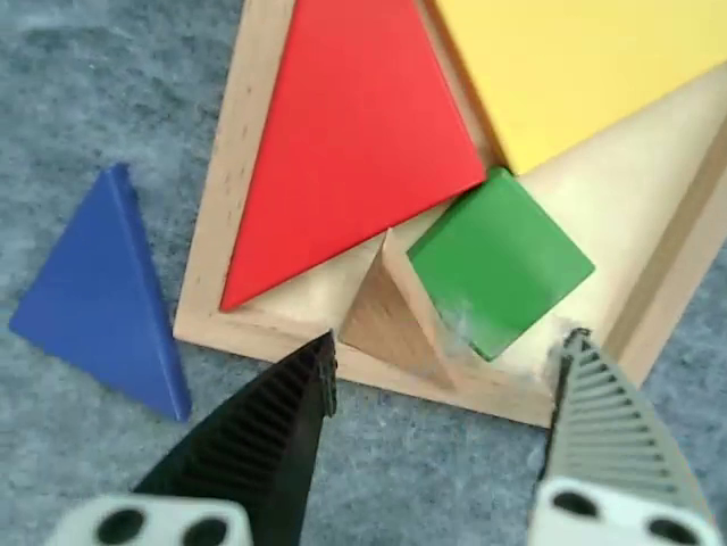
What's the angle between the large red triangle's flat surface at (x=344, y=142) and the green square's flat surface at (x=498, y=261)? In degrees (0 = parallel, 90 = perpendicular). 1°
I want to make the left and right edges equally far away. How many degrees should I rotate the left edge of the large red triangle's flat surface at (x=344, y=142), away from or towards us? turn it away from us by 2°
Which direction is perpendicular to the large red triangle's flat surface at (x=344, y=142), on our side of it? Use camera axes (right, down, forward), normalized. (0.07, 0.32, -0.94)
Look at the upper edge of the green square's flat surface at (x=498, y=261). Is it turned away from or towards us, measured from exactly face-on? towards
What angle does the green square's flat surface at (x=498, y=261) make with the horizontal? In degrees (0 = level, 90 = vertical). 1°
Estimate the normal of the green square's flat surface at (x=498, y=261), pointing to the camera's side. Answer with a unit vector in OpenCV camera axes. (0.08, 0.32, -0.95)
